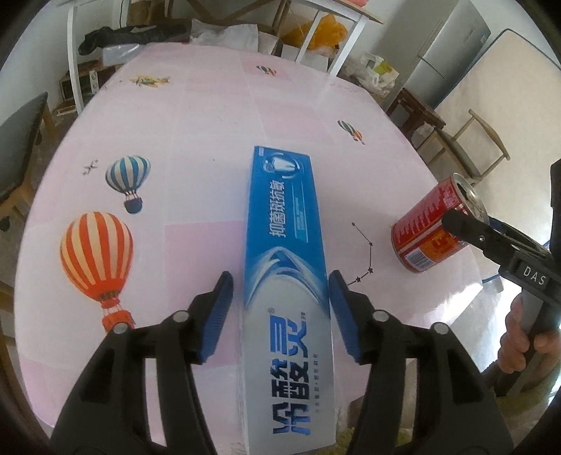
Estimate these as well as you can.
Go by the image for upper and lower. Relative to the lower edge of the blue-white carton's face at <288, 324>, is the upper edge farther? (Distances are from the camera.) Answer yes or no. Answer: yes
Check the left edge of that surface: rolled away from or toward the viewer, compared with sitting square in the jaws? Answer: toward
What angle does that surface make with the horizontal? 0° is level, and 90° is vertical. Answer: 6 degrees
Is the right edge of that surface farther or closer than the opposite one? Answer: farther
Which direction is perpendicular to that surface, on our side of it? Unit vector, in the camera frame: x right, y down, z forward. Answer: [0.23, -0.55, -0.80]
